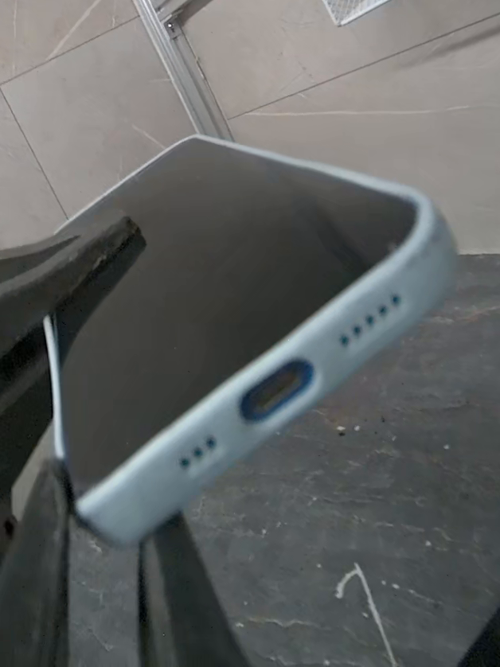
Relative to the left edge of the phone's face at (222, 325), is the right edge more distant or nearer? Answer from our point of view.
nearer
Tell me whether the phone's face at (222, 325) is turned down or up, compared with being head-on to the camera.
up
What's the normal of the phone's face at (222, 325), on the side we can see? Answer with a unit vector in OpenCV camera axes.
[-0.49, -0.71, -0.50]
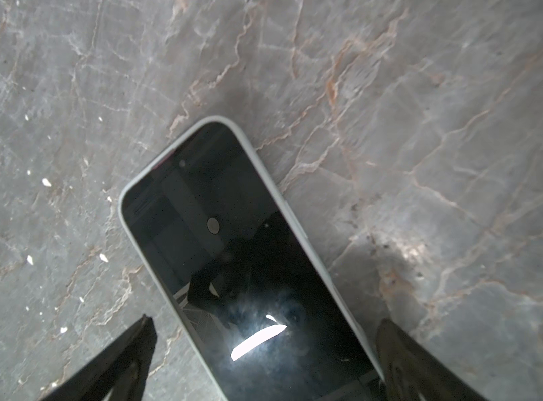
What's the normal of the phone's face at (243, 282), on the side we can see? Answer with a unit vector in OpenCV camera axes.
[-0.19, 0.12, -0.97]
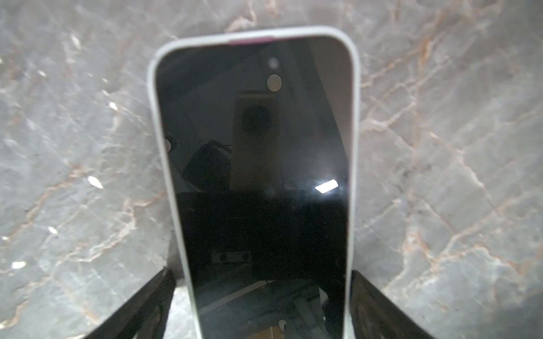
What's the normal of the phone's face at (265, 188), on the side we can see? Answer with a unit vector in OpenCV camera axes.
[0.08, 0.21, -0.97]
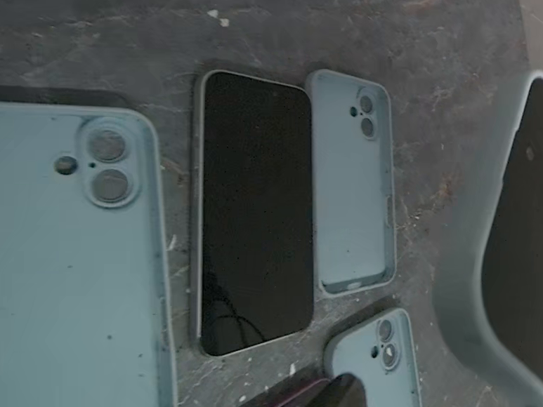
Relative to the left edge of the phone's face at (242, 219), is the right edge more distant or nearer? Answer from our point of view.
more distant
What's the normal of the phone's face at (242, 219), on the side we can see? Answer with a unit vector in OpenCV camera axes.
[0.59, -0.08, -0.80]
